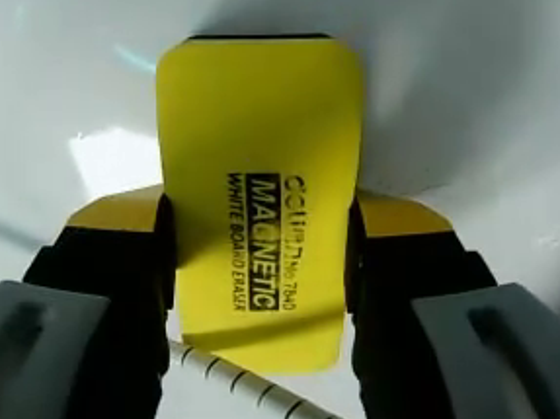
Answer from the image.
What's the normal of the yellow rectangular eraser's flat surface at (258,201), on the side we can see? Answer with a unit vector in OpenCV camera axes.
[0.08, 0.44, -0.89]
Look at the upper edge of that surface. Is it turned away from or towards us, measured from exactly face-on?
Towards
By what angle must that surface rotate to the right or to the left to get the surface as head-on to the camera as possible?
Turn it left by 2°
